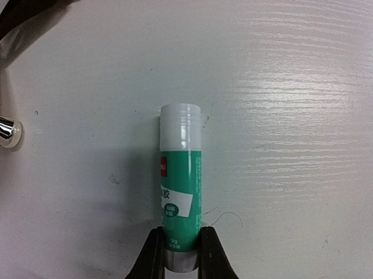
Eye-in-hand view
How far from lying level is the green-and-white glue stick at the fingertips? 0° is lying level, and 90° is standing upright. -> 5 degrees
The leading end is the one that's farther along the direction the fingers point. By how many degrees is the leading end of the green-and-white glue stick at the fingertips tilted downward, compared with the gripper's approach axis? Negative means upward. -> -59
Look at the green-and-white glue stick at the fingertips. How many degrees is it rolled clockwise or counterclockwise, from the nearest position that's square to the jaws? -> counterclockwise by 1 degree
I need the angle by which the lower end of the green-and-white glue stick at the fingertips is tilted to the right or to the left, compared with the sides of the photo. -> to the right by 1 degree
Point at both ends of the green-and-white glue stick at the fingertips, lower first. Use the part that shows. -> (182, 272) and (180, 103)
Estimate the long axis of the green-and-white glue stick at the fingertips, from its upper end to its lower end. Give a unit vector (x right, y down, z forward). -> [0.02, 1.00, -0.08]
